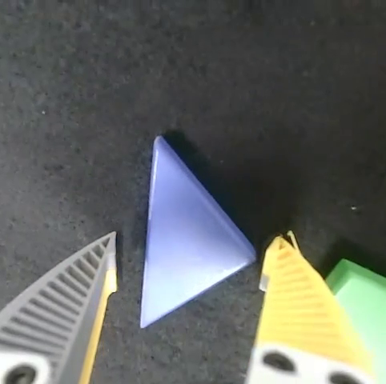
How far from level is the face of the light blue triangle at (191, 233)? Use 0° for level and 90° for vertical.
2°
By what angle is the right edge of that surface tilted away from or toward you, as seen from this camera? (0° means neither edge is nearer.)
toward by 1°
